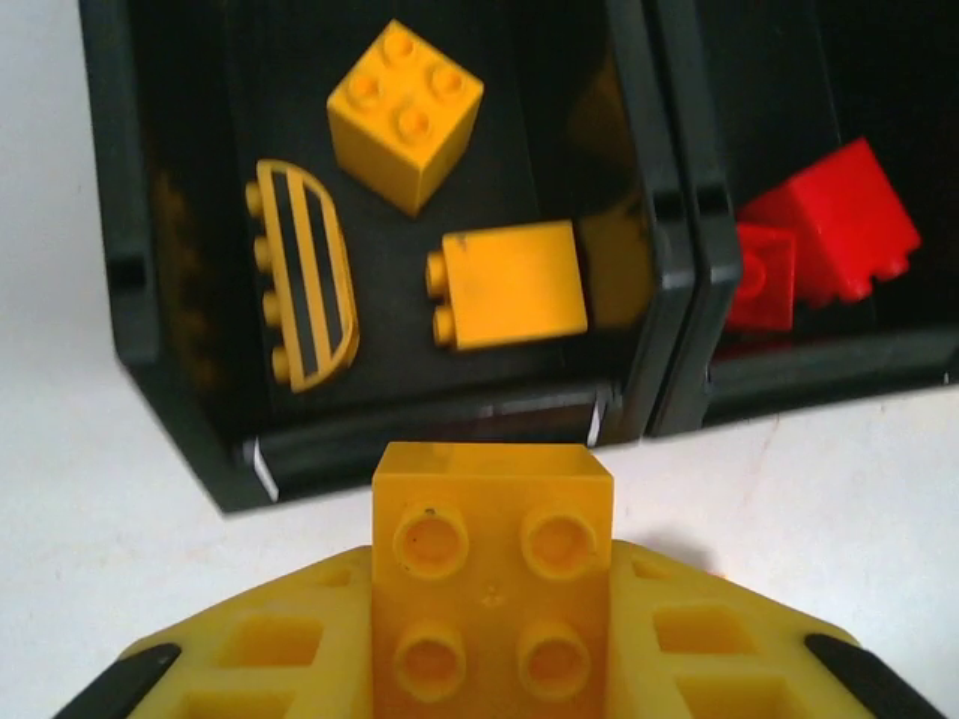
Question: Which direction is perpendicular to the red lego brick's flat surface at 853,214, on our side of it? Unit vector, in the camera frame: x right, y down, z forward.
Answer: [0.10, -0.05, -0.99]

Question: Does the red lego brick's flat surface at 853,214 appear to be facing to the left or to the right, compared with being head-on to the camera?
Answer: Right.

